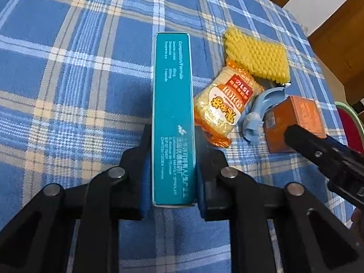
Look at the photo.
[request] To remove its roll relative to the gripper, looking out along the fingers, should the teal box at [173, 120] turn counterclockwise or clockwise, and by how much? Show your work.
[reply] Ends: upper [172, 32]; lower [174, 207]
Axis, lower to upper (right, down, forward): (-0.02, -0.99, 0.15)
Fingers: (-0.03, -0.52, 0.85)
Result: turn it 1 degree clockwise
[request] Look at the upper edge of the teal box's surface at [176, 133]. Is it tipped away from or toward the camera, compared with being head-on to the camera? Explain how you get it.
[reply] Normal (right, down, forward): (0.03, -0.15, -0.99)
Result: away
